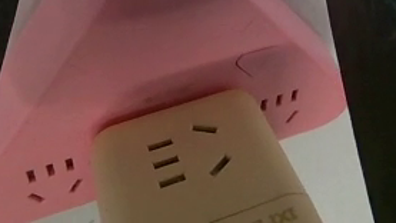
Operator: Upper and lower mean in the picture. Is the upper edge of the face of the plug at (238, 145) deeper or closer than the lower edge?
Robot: deeper
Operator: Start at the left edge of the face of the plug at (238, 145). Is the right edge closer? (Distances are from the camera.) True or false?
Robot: false
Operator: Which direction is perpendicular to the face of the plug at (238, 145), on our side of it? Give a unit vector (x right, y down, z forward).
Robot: x=0.10, y=-0.60, z=-0.79
